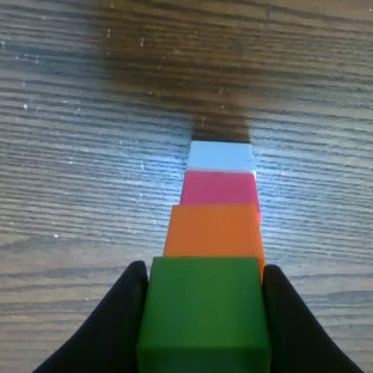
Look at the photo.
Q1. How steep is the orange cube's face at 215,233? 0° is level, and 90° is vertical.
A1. 87°.

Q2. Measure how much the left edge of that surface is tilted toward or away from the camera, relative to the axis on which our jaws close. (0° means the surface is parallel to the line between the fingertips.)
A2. Away by 3°.

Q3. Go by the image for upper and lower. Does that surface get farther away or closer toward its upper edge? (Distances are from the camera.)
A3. Farther away.

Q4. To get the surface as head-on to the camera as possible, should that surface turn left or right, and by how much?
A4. Turn it right by 2°.

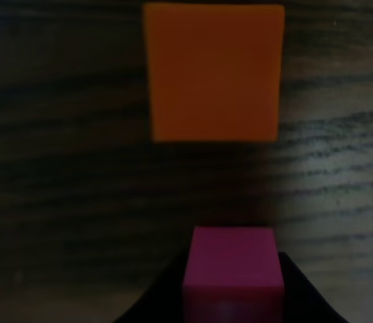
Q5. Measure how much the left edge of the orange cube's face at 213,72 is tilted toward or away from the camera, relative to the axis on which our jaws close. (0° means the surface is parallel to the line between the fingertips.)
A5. Toward by 6°.

